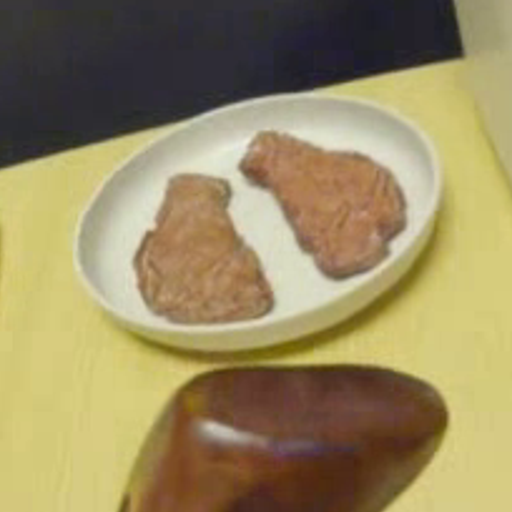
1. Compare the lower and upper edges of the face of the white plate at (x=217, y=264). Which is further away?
the upper edge
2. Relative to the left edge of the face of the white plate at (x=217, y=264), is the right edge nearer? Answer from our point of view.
yes
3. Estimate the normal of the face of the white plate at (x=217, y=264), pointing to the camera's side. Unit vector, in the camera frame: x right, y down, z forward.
x=-0.30, y=-0.67, z=-0.67
